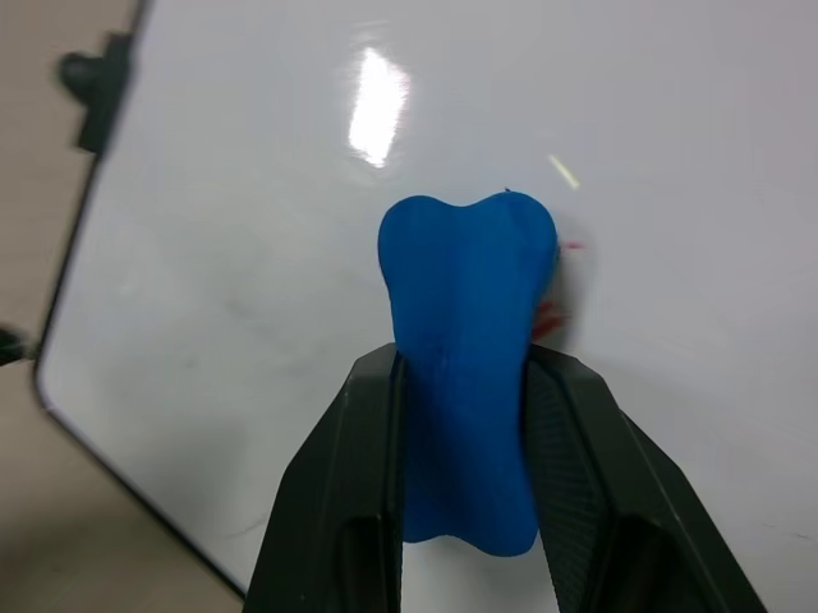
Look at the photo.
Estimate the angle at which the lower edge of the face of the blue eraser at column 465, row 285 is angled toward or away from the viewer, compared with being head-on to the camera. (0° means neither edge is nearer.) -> Toward the viewer by 5 degrees
